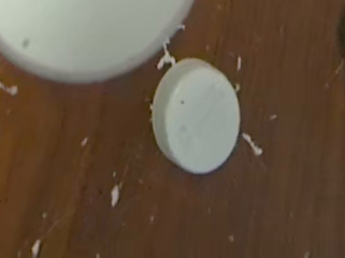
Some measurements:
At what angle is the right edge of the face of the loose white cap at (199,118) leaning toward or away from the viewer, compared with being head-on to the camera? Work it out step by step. Normal (right, down, forward): [0.49, 0.27, -0.83]
Result: 32° away
